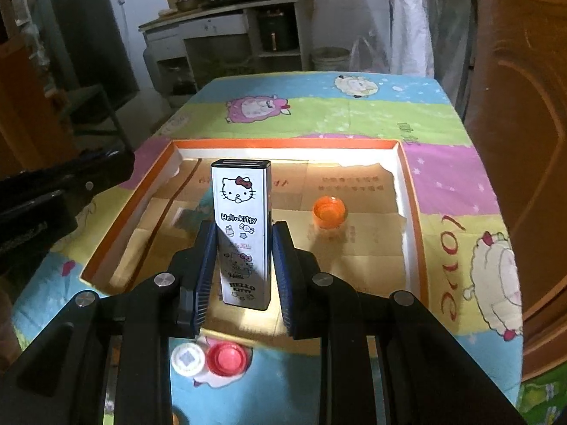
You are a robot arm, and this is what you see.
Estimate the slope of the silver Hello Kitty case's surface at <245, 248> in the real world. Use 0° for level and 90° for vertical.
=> 54 deg
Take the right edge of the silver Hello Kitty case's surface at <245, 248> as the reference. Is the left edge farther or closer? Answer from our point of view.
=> farther
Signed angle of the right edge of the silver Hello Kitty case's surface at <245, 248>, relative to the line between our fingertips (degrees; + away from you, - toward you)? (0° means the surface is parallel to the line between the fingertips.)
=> -17
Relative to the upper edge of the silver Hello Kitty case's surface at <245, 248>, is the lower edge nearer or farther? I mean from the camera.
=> farther
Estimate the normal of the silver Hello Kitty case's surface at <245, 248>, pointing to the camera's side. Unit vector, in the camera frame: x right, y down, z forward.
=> [-0.16, 0.24, -0.96]
